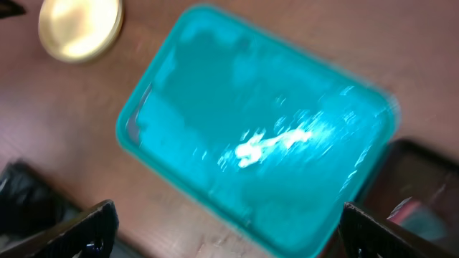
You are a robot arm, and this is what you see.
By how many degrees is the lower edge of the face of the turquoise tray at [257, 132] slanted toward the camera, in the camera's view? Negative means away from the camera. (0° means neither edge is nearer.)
7
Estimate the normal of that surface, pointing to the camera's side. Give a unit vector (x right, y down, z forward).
[-0.17, -0.13, -0.98]
